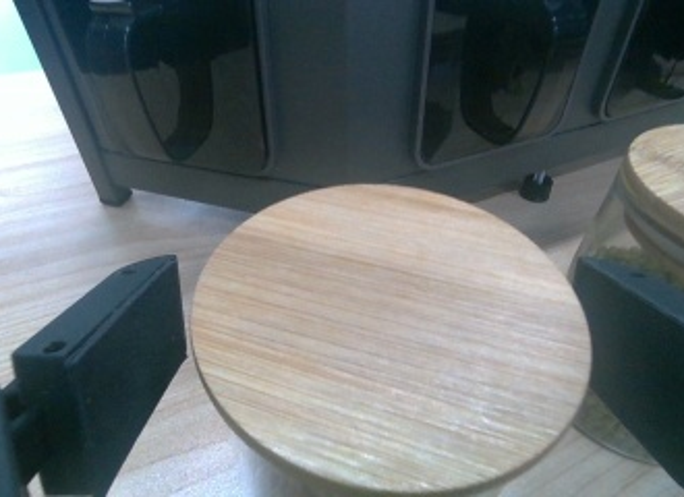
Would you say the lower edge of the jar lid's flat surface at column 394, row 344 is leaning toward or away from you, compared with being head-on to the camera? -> Toward.
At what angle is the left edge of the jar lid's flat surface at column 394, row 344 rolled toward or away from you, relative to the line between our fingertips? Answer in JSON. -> {"direction": "toward", "degrees": 1}
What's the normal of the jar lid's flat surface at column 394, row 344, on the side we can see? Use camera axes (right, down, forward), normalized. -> [0.02, -0.75, -0.66]
